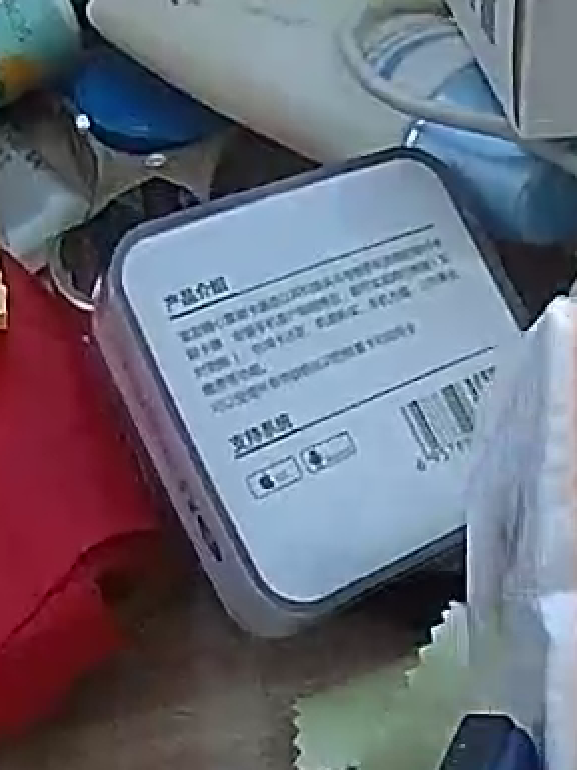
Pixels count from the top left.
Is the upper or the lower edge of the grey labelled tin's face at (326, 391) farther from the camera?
the upper edge

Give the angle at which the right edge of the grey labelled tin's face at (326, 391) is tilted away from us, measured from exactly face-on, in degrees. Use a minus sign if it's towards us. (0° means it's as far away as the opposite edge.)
19

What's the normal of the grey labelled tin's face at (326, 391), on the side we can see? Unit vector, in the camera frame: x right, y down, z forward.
x=0.27, y=-0.35, z=-0.90

